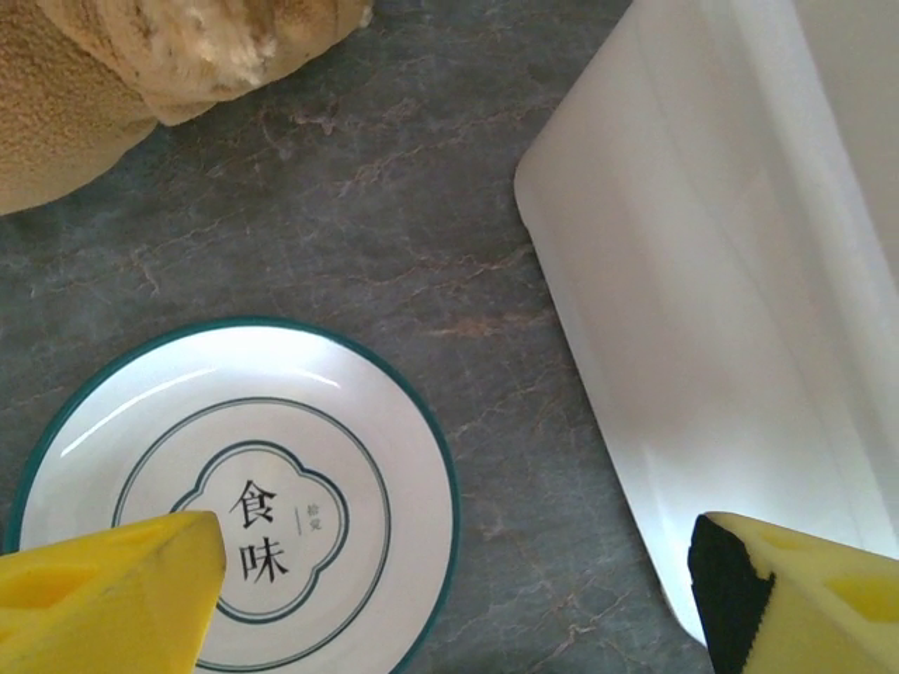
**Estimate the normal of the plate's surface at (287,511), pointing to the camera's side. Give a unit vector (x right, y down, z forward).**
(0.24, -0.08, -0.97)

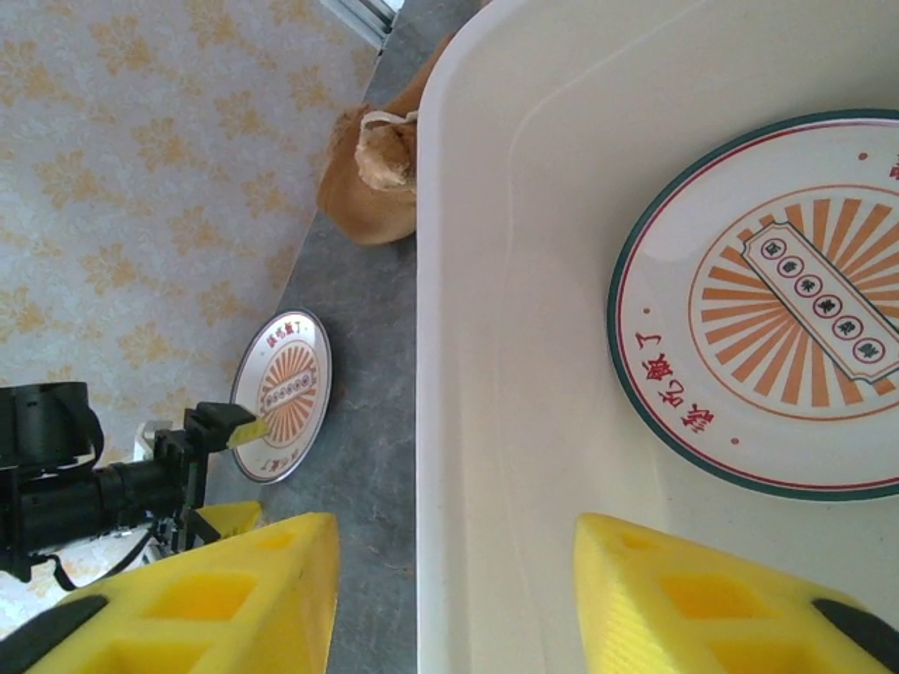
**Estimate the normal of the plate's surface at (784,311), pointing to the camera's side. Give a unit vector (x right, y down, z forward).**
(-0.67, -0.21, -0.71)

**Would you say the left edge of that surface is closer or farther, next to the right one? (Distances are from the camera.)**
Farther.

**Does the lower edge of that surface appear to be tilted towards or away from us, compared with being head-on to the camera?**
Towards us.

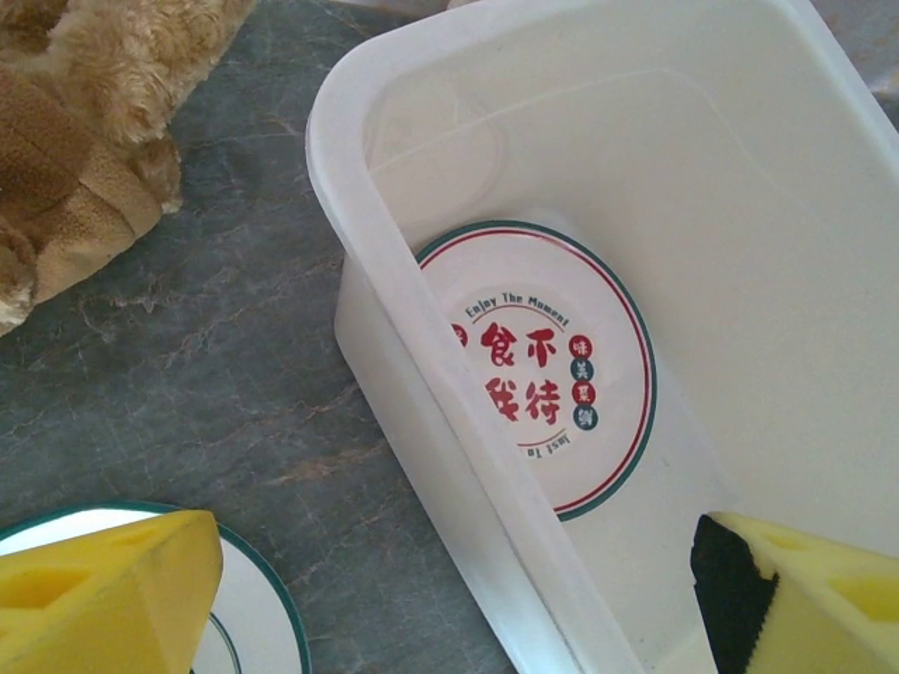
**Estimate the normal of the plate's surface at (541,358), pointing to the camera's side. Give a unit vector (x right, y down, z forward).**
(0.30, -0.22, -0.93)

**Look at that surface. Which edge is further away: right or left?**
The right edge.

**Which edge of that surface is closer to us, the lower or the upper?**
The lower edge.

